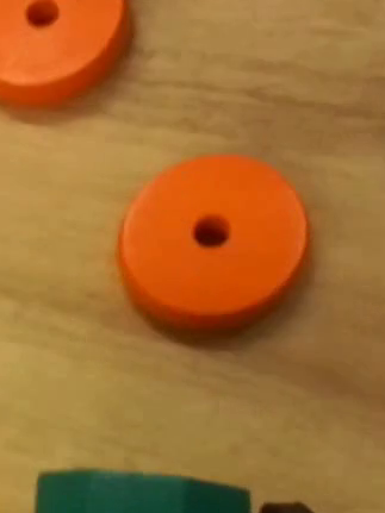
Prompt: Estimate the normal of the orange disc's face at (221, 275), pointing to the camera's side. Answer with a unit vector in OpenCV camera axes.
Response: (0.01, -0.36, -0.93)

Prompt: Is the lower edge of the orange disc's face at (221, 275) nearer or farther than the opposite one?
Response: Nearer

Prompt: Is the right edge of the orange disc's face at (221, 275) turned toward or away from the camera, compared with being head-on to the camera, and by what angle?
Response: 2° away

